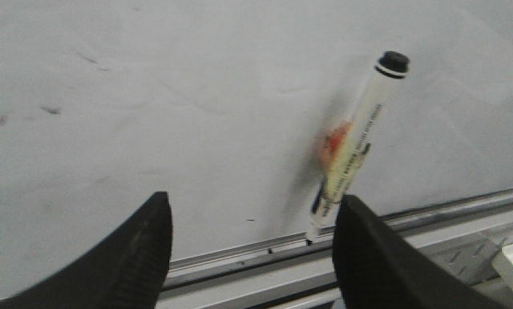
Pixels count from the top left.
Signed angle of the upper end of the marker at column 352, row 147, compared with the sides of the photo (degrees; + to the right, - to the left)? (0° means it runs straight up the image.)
25
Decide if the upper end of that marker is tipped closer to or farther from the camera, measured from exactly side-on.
Closer
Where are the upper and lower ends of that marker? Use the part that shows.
column 396, row 52 and column 309, row 241
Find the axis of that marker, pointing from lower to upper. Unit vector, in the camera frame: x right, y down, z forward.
(0.27, -0.81, -0.52)
